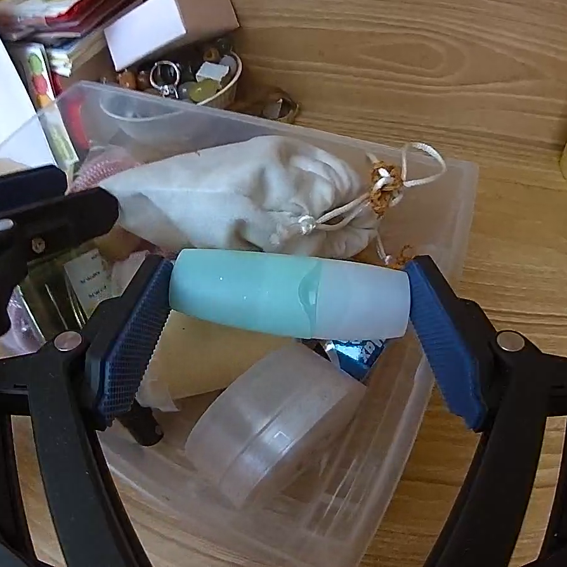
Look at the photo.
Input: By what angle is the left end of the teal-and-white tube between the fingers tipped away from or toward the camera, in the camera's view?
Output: 2° away.
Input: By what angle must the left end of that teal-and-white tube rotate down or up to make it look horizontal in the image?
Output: Turn it 7° down.
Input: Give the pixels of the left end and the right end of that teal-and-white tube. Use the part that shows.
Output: x=170, y=279 and x=412, y=307
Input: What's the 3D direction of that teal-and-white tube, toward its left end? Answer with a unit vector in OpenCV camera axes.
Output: x=-0.99, y=-0.12, z=0.05
